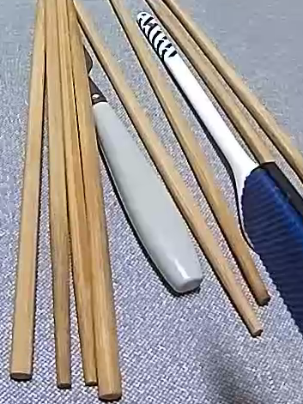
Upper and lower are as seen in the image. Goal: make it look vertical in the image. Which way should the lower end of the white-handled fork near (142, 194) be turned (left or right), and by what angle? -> Turn it left by 26 degrees
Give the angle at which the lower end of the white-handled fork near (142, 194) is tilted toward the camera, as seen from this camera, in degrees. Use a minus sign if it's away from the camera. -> 36
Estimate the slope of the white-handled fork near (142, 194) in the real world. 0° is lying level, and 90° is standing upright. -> 2 degrees
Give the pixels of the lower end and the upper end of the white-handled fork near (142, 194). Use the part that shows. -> (191, 293) and (92, 94)
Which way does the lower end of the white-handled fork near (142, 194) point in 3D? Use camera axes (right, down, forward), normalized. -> x=0.38, y=0.75, z=-0.55
